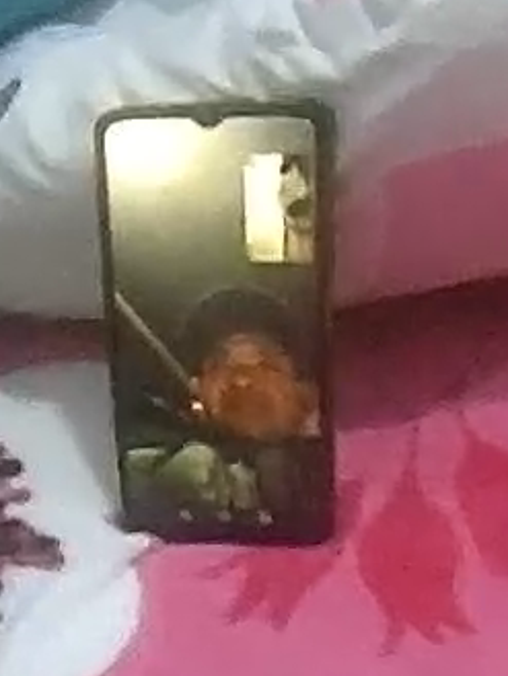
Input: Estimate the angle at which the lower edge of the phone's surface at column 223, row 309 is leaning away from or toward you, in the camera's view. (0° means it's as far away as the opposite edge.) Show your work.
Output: Normal (right, down, forward): x=-0.24, y=0.26, z=-0.94
Result: away by 14°
